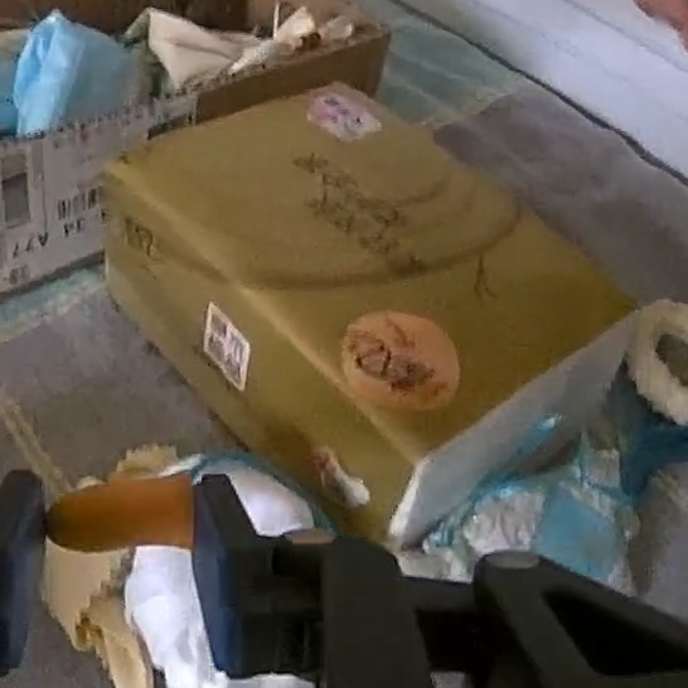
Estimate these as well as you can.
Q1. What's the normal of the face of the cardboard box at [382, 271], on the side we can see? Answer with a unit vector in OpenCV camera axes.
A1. (0.17, -0.67, -0.73)

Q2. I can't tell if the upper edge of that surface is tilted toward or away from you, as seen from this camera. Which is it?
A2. Away

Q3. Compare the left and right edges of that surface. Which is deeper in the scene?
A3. Right

